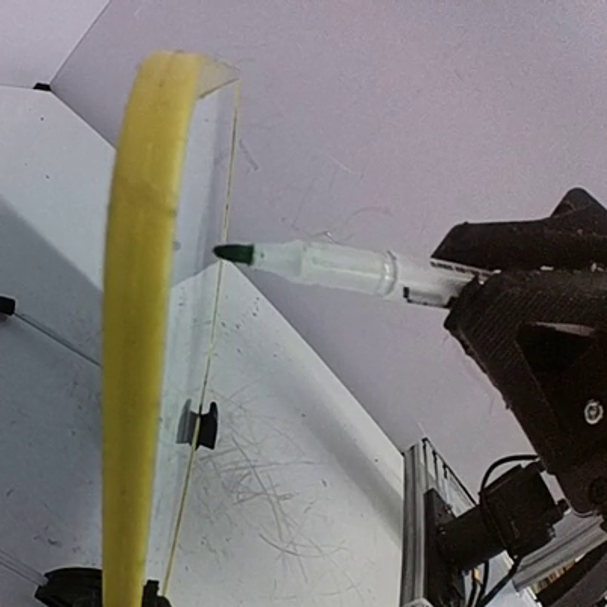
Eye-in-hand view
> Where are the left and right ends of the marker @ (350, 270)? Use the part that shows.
(213, 252) and (486, 293)
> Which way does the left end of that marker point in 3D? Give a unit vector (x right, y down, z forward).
[-0.95, -0.11, -0.30]
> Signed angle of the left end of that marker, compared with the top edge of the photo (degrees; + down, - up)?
-9
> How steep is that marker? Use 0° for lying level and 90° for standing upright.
32°
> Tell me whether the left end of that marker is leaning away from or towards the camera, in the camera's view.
Towards the camera
